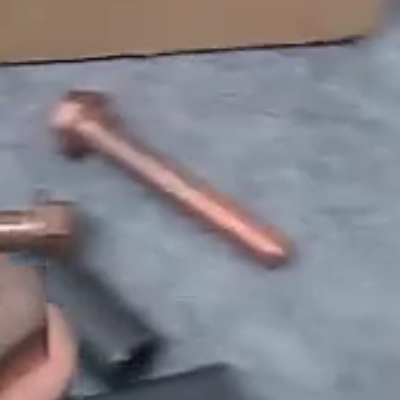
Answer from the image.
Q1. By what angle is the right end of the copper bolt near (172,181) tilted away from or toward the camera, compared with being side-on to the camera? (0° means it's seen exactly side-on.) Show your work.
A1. Ends: right (289,259); left (58,105)
Axis, left to right (right, down, forward): (0.79, 0.53, -0.30)
Result: 20 deg toward.

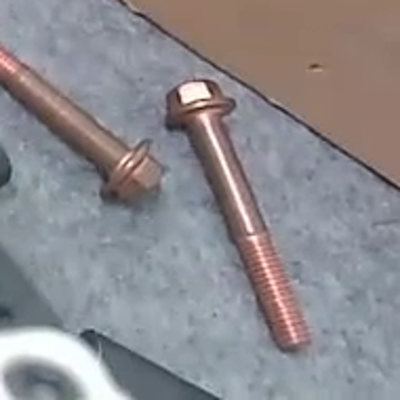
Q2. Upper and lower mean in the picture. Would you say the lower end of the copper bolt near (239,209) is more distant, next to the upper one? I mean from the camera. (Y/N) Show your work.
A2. Ends: lower (295,349); upper (187,81)
Axis, upper to lower (right, down, forward): (0.30, 0.94, -0.17)
Result: N

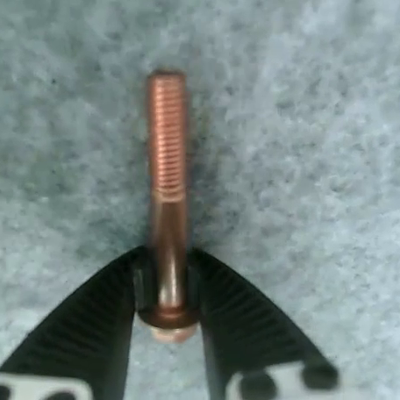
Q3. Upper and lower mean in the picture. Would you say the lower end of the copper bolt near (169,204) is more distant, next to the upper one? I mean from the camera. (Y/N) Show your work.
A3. Ends: lower (174,341); upper (164,72)
Axis, upper to lower (right, down, forward): (0.01, 0.93, 0.36)
Result: Y

